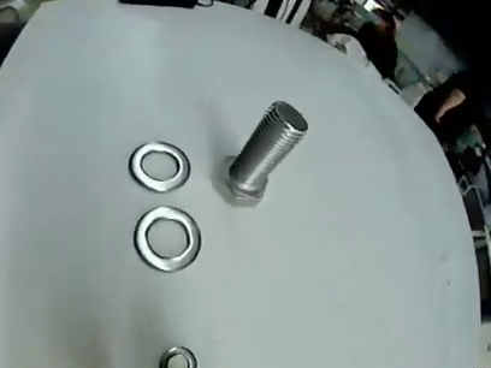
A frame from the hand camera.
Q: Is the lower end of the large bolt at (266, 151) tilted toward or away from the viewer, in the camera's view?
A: away
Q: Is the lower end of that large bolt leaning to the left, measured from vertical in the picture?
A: yep
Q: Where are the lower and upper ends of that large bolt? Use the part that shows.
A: (236, 196) and (293, 107)
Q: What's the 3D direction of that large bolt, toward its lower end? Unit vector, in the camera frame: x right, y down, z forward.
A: [-0.39, 0.54, 0.75]
